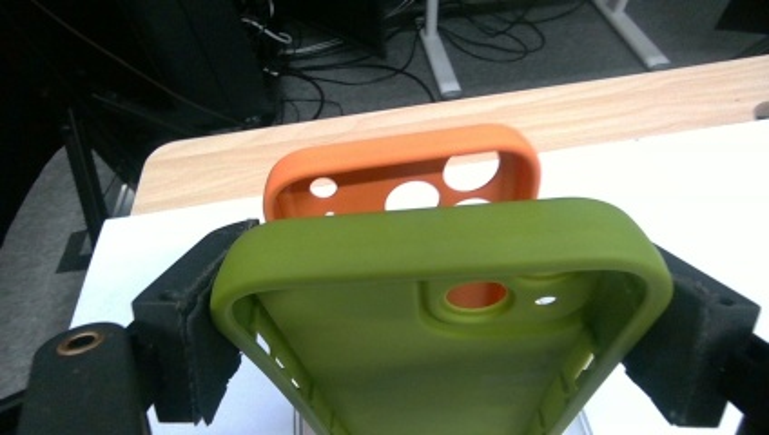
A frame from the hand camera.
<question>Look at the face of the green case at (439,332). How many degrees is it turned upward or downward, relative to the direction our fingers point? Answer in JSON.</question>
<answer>{"direction": "down", "degrees": 24}</answer>
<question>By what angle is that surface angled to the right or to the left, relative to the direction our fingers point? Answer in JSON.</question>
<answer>{"direction": "right", "degrees": 1}</answer>
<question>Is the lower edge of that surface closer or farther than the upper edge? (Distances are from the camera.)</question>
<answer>Farther</answer>
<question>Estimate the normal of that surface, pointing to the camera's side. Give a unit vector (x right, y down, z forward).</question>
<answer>(0.01, 0.66, -0.75)</answer>
